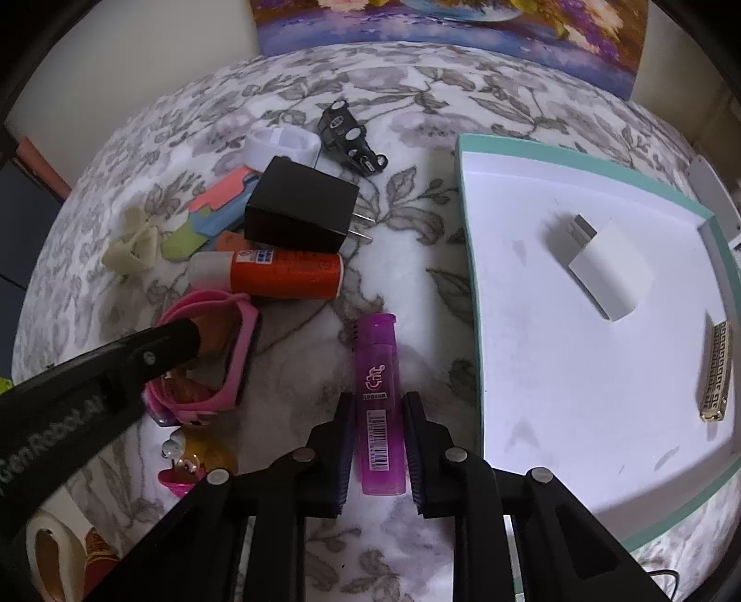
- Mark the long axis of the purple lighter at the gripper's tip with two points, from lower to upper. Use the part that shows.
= (383,495) and (374,313)
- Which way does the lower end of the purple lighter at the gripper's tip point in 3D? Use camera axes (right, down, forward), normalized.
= (0.04, 0.94, -0.33)
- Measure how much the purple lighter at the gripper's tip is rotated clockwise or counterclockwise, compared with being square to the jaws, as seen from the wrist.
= counterclockwise by 3°
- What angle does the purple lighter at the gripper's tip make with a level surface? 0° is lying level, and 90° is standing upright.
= 2°
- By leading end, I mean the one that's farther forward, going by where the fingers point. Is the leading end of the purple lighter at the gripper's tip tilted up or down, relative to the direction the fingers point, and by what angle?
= up by 61°
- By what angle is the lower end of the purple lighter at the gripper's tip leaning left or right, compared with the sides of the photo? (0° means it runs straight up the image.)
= right by 3°
